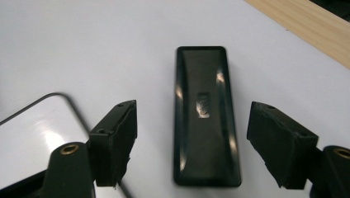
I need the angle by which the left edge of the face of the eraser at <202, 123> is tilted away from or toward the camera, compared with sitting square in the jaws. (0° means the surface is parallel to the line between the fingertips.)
3 deg away from the camera
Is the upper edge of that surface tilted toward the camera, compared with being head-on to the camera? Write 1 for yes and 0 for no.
0
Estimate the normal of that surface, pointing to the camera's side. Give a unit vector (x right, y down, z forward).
[-0.05, -0.39, -0.92]
